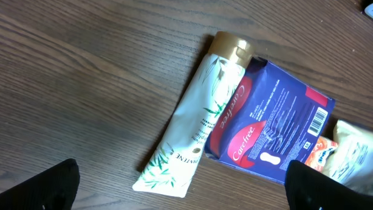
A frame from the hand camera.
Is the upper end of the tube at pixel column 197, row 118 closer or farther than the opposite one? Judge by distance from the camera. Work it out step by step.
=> Ends: upper column 238, row 37; lower column 154, row 202
Axis, lower to upper (right, down, forward): (0.43, -0.88, -0.20)
Result: closer
